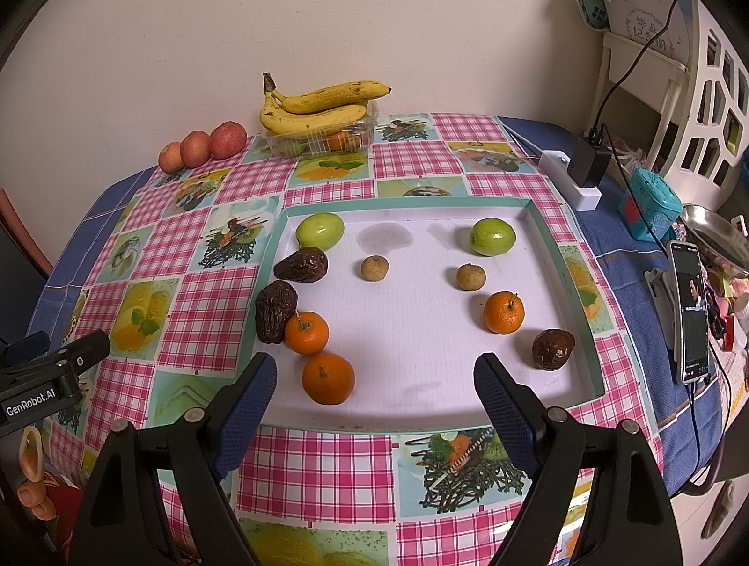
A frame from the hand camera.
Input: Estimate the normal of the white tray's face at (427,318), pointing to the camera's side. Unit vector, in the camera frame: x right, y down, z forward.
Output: (-0.08, -0.57, -0.82)
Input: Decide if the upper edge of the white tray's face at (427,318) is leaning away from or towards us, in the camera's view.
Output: Away from us.
